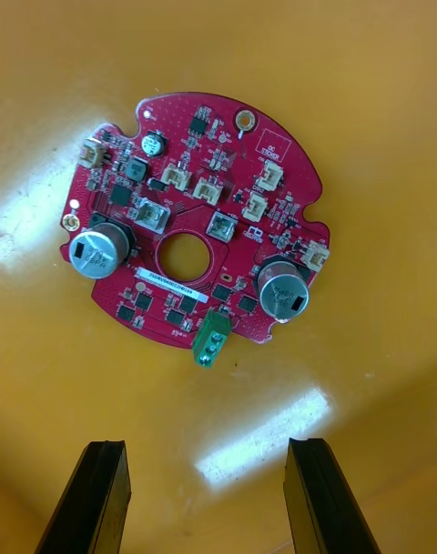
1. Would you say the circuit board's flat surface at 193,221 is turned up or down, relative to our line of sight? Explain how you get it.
Normal (right, down, forward): x=-0.05, y=0.34, z=-0.94
Result: Down.
